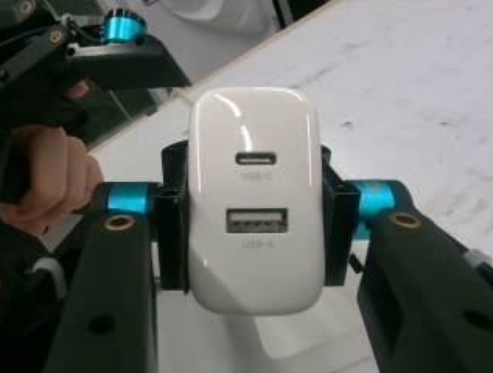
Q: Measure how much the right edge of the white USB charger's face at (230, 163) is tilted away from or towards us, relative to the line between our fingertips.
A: 3° towards us.
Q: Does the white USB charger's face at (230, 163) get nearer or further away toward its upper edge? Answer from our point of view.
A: Further away.
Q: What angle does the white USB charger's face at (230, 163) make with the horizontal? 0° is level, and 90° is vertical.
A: 50°.
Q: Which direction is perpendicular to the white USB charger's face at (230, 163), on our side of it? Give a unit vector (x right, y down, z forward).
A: [0.05, -0.11, -0.99]
